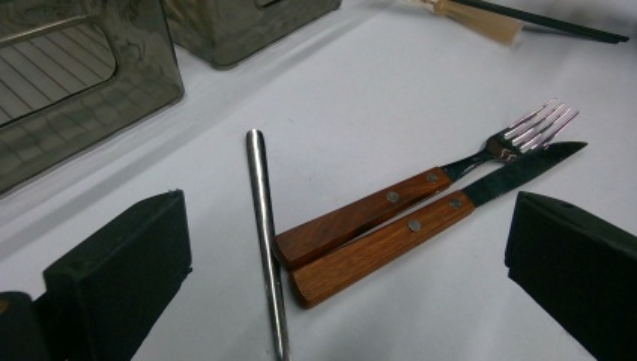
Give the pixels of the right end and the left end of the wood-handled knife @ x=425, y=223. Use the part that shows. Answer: x=580, y=138 and x=295, y=294
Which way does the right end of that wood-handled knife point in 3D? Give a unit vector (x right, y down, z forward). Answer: [0.85, -0.34, 0.41]
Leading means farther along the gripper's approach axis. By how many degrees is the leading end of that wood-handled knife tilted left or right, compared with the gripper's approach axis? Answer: 60° right
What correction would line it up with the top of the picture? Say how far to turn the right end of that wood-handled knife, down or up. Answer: Turn it 29° down
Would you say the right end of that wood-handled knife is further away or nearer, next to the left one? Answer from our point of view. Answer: Further away
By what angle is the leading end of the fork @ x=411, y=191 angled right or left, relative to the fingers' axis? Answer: 58° right
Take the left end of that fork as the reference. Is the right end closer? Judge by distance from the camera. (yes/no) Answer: No
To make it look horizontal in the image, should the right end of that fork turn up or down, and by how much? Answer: Turn it 26° down
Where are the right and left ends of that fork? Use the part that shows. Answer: x=576, y=110 and x=277, y=257
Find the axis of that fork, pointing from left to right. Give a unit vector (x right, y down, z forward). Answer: [0.84, -0.34, 0.43]
